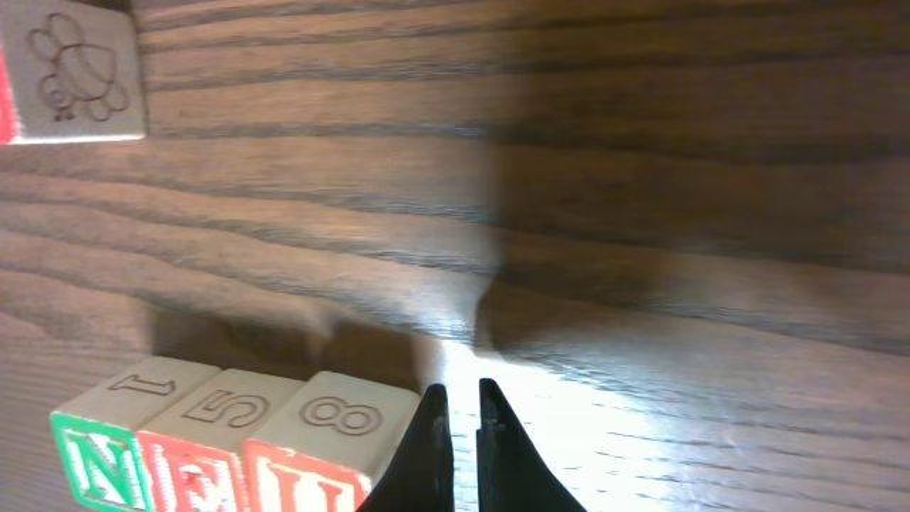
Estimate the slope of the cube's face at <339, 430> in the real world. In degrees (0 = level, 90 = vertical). 87 deg
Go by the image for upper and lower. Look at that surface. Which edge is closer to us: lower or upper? Lower
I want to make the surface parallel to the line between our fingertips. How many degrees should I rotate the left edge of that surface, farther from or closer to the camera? Turn it 1 deg farther from the camera
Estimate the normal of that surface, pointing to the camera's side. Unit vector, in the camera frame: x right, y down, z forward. x=0.02, y=-0.94, z=-0.33
